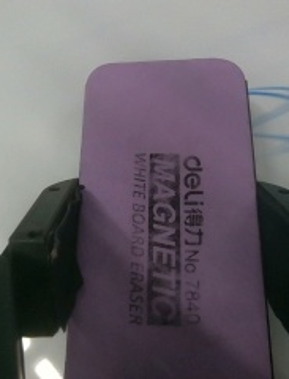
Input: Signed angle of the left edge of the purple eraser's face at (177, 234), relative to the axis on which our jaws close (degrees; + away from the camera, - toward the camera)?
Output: 6
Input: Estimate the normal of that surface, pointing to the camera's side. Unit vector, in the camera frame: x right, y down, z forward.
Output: [-0.06, -0.26, -0.96]
